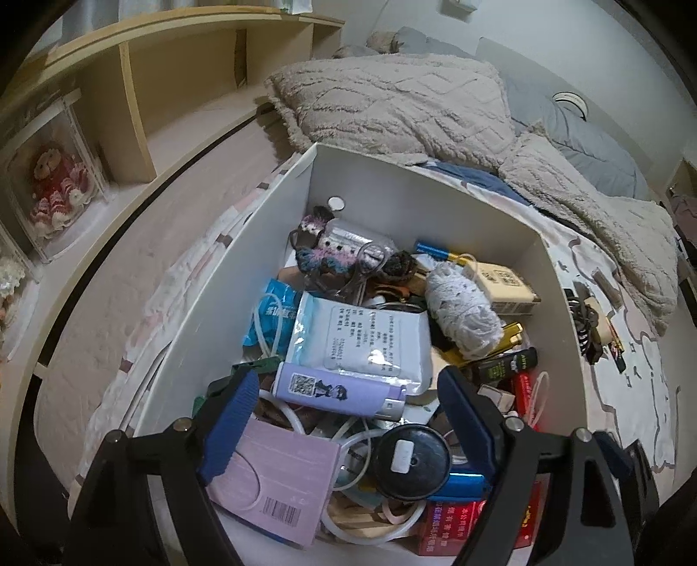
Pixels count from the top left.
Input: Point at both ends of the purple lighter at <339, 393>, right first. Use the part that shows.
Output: <405, 403> and <275, 379>
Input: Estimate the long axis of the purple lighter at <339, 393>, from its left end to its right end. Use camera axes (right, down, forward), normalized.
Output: (0.98, 0.20, 0.00)
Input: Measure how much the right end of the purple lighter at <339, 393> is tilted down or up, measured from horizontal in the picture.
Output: 11 deg down
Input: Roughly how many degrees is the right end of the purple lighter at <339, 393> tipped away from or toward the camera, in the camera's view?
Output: 3 deg away
